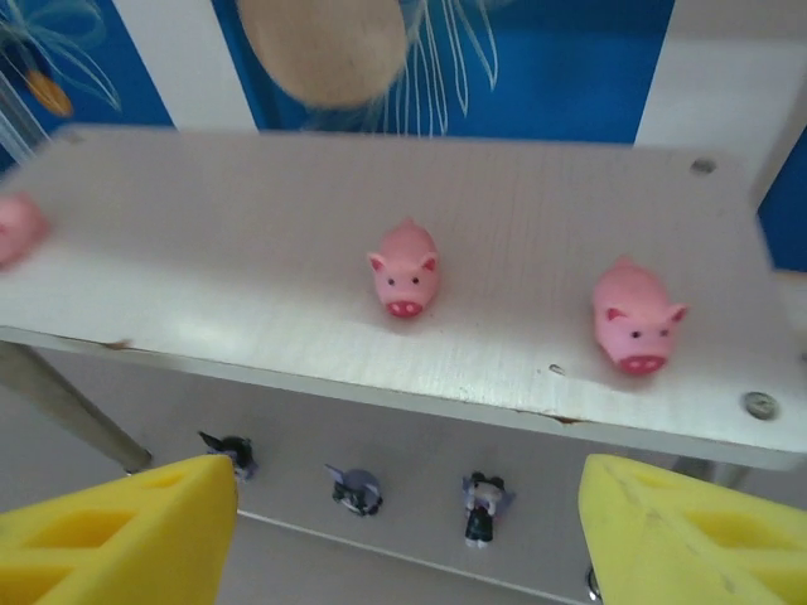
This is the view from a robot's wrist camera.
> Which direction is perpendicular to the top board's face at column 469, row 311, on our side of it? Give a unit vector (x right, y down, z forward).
(-0.10, -0.64, -0.76)
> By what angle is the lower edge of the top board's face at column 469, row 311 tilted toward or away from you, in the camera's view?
39 deg toward.
